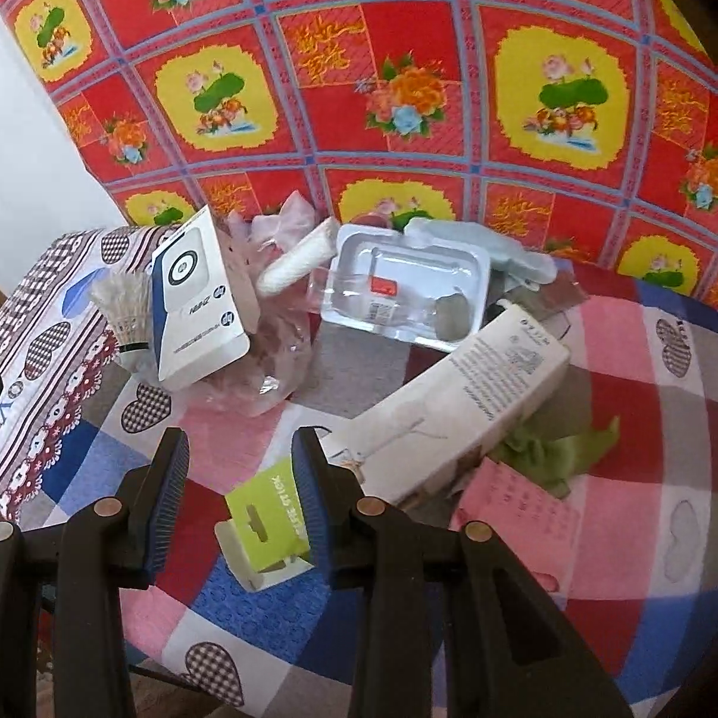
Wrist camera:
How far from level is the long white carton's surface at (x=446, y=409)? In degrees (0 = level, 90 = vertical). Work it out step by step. Normal (right, down, forward): (-0.15, -0.54, -0.83)
Up: (-0.08, -0.55, -0.83)
Result: 4 degrees
